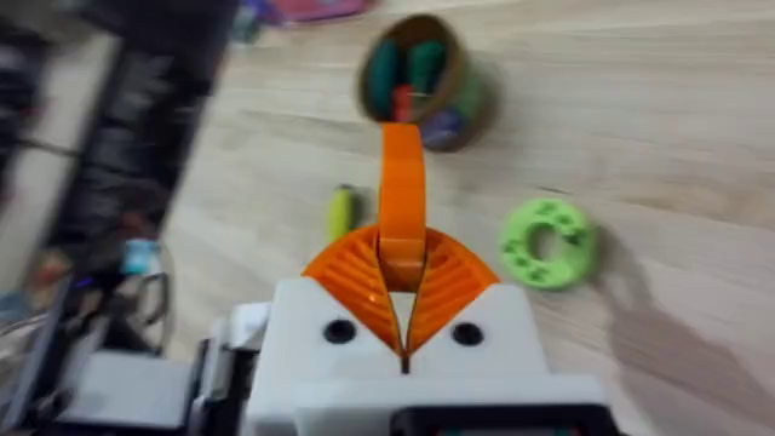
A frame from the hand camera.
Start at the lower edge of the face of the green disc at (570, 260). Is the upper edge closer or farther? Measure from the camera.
Farther.
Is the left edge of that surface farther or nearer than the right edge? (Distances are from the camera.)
Farther.
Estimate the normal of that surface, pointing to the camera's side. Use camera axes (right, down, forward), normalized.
x=-0.61, y=-0.29, z=-0.74
